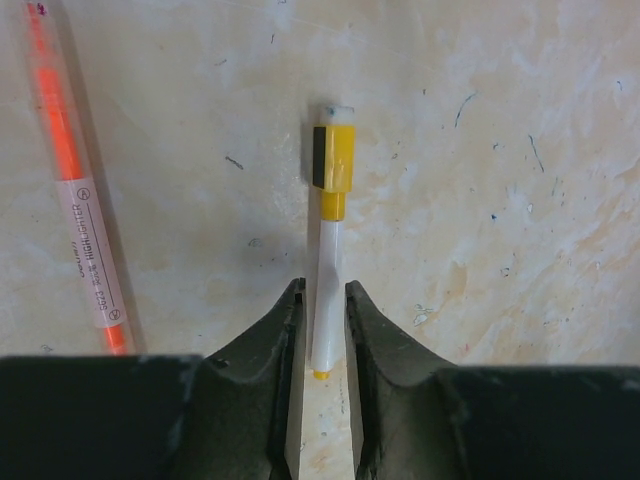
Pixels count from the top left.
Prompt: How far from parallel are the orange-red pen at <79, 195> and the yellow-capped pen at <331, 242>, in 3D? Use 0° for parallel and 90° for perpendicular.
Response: 6 degrees

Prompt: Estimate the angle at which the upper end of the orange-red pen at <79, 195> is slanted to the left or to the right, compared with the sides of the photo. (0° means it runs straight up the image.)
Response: to the left by 14 degrees

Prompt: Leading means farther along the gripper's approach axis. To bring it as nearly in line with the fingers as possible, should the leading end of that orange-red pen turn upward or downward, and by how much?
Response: turn it downward by 58 degrees

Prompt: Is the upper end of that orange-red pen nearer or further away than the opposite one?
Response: nearer

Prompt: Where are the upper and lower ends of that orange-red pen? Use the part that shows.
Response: <29, 2> and <119, 356>

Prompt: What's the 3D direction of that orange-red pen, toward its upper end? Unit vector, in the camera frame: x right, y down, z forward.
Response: (-0.06, -0.95, -0.30)

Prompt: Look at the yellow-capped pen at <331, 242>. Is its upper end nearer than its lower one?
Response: yes

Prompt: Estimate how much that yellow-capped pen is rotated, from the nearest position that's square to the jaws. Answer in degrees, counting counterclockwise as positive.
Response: -3

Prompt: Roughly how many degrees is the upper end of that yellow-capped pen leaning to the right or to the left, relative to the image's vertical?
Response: to the right by 2 degrees

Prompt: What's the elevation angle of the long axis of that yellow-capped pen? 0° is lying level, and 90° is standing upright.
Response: 4 degrees

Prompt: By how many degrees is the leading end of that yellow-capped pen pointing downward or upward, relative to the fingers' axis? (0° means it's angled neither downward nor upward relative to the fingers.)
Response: upward by 61 degrees

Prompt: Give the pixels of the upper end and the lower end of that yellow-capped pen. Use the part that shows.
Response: <336, 106> and <326, 379>

